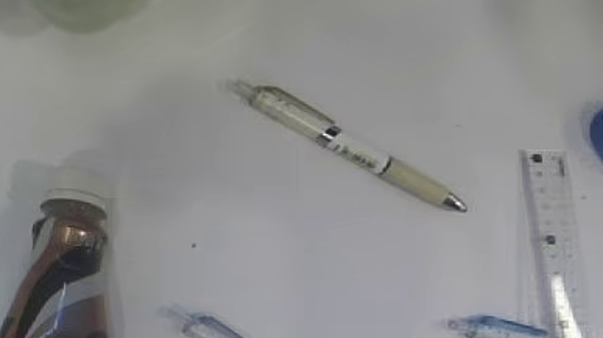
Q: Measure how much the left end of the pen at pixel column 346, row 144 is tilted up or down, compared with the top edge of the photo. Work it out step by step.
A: Ends: left column 232, row 79; right column 465, row 212
Result: 30° up.
